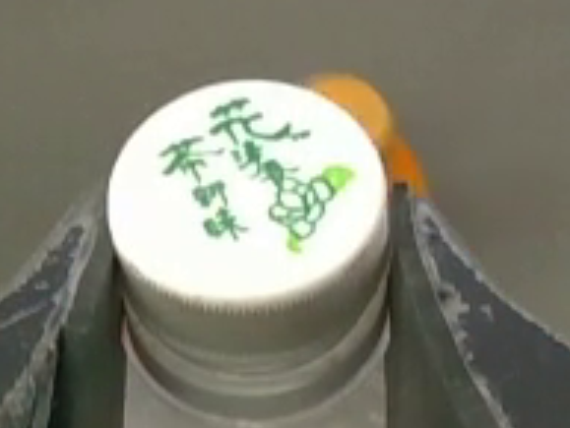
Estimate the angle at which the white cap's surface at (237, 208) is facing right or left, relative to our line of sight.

left by 7 degrees

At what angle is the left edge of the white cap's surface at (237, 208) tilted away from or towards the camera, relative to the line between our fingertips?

away by 4 degrees

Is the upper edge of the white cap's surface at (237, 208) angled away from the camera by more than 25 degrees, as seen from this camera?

yes

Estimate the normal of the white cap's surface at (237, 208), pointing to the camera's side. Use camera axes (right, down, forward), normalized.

(-0.07, -0.55, -0.84)

